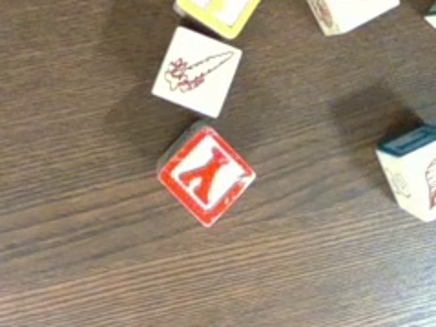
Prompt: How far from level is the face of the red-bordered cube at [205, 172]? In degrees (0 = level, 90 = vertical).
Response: 1°

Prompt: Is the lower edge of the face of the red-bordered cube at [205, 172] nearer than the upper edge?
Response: nope

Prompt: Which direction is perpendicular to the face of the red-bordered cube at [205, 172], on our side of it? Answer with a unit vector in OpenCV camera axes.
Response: x=0.09, y=0.16, z=-0.98

